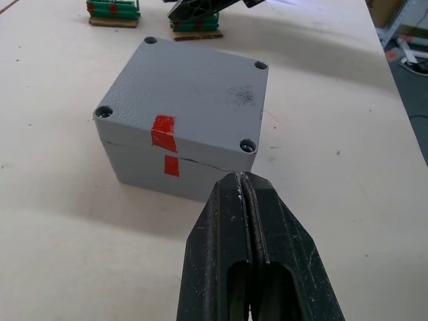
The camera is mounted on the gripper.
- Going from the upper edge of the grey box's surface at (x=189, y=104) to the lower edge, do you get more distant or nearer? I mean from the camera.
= nearer
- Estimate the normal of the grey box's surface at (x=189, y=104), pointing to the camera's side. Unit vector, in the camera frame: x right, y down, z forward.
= x=0.13, y=-0.57, z=-0.81
